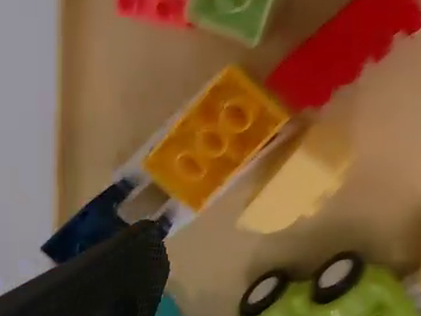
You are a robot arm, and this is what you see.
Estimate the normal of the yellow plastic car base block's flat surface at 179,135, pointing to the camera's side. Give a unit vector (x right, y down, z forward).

x=-0.37, y=0.38, z=-0.84

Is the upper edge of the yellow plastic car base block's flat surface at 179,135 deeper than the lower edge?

No.

